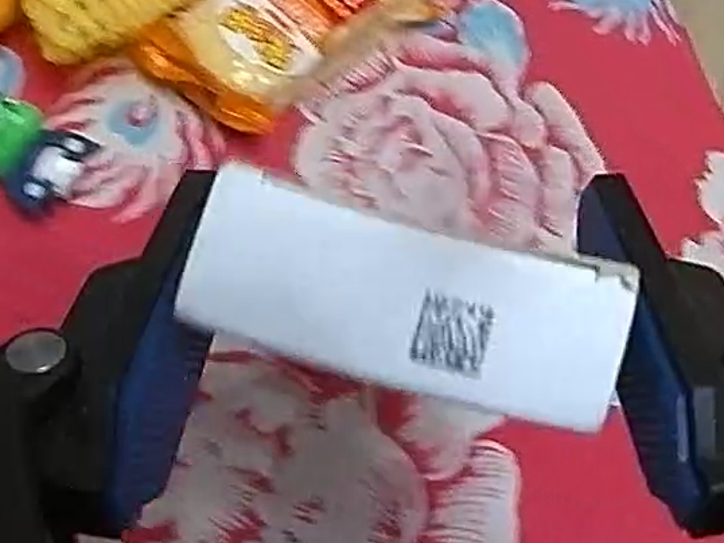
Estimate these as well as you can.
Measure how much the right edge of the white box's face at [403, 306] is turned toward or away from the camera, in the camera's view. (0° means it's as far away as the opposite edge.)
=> 3 deg toward the camera
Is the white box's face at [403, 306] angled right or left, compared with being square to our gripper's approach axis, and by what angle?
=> 3 deg left
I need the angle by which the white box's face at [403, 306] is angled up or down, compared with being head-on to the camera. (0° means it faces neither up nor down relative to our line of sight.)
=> 0 deg
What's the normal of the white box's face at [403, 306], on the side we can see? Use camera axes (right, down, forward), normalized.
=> x=-0.09, y=-0.04, z=-0.99
